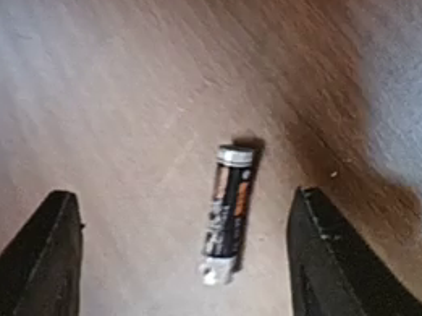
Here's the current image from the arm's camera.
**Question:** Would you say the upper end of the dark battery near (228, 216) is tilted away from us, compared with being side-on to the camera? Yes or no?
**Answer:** no

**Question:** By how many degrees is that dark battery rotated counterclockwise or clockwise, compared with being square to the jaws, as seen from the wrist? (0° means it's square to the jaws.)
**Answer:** 12 degrees CW

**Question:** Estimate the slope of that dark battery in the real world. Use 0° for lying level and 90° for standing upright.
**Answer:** 2 degrees

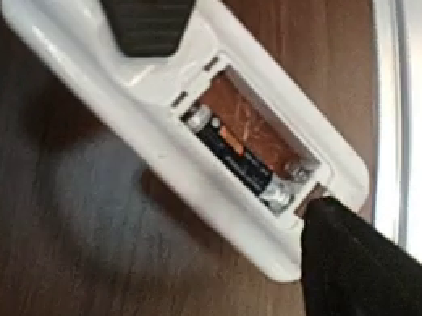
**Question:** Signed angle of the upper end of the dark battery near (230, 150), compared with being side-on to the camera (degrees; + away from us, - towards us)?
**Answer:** -23

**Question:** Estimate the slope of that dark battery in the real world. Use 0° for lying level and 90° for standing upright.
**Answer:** 30 degrees

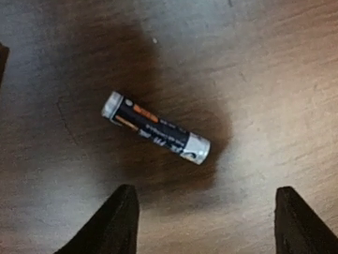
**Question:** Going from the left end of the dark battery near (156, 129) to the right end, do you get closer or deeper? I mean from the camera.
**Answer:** deeper

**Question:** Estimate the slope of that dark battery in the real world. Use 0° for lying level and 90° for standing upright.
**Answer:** 0 degrees

